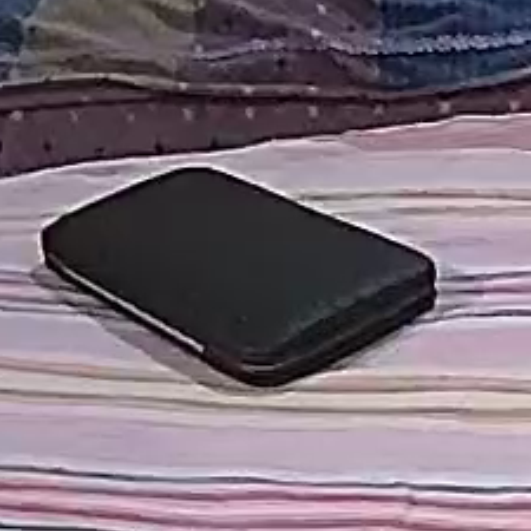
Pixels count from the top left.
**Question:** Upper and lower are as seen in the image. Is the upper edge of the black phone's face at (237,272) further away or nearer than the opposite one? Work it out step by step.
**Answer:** Normal (right, down, forward): [-0.18, -0.87, -0.46]
Result: further away

